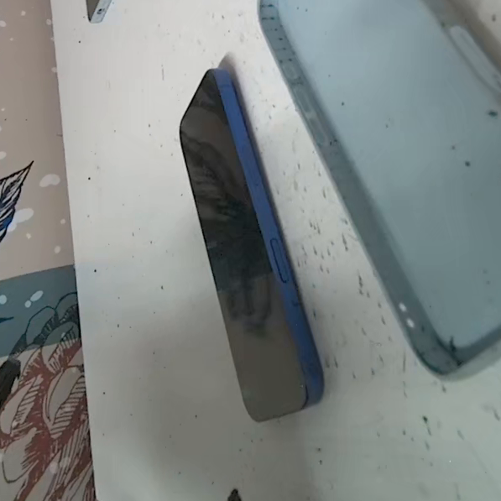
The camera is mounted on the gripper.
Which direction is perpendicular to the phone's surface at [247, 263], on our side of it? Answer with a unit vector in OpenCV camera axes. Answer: x=-0.88, y=0.18, z=-0.43
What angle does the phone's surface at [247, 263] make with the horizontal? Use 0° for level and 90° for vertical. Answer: 1 degree
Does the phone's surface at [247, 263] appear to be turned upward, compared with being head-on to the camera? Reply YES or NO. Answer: NO
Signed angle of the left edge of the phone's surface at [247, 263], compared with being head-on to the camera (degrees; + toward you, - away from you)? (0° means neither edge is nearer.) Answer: -64
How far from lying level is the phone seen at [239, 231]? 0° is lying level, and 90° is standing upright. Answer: 1 degree
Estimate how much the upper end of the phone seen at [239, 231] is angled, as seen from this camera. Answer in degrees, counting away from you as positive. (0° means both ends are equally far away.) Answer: 16
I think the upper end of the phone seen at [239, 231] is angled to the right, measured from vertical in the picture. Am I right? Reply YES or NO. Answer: NO
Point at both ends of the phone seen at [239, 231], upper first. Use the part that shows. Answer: [195, 75] and [290, 413]
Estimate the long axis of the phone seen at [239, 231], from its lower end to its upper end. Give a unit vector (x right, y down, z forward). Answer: x=-0.30, y=-0.93, z=0.22
